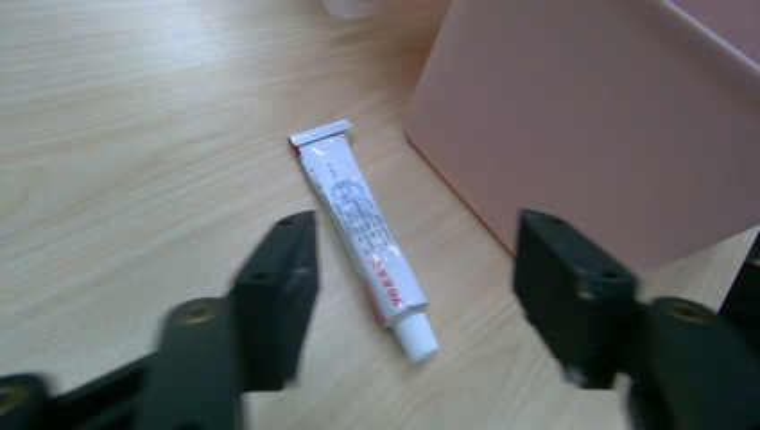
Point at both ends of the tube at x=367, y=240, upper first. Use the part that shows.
x=309, y=126 and x=428, y=357
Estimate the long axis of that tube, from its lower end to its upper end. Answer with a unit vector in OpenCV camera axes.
[-0.43, -0.78, 0.46]
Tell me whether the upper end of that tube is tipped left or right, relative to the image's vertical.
Left
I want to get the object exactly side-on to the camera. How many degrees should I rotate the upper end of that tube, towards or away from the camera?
Turn it towards the camera by 28 degrees
